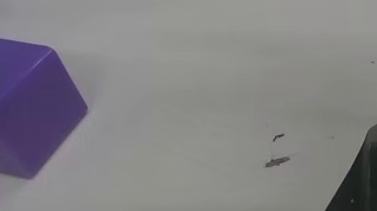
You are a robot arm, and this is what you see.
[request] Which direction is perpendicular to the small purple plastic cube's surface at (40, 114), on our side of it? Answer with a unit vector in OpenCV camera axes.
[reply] [0.86, 0.22, -0.46]
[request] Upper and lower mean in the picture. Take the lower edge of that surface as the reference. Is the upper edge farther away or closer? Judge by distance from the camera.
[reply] Closer.
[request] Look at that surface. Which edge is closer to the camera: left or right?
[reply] Left.
